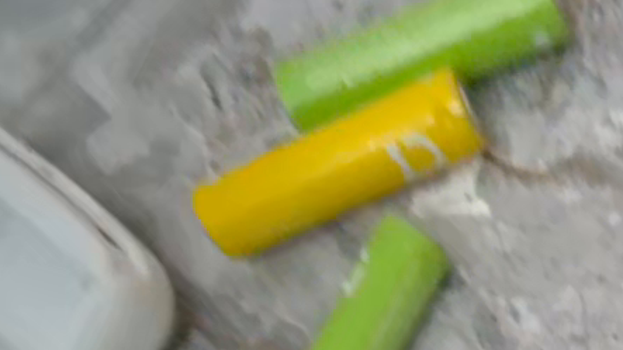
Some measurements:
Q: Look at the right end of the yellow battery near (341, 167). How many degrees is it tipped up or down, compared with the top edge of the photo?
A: 26 deg up
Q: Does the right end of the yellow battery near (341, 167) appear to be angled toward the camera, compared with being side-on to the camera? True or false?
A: true
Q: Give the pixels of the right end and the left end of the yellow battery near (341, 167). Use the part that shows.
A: (469, 104) and (207, 233)
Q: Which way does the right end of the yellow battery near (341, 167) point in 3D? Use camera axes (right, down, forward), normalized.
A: [0.82, -0.45, -0.34]
